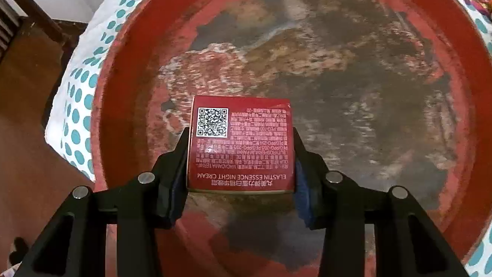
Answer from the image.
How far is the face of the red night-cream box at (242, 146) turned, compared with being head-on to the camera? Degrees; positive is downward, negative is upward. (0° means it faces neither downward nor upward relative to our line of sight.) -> -7
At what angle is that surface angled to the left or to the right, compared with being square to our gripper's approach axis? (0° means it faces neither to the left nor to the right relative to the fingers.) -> Right by 1°.
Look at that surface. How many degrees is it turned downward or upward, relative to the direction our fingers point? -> Up by 40°.
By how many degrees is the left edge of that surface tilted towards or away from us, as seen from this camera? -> Towards by 2°.
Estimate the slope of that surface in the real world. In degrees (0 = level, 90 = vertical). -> 9°.
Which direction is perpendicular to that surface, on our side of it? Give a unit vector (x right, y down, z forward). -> x=0.05, y=-0.16, z=-0.99
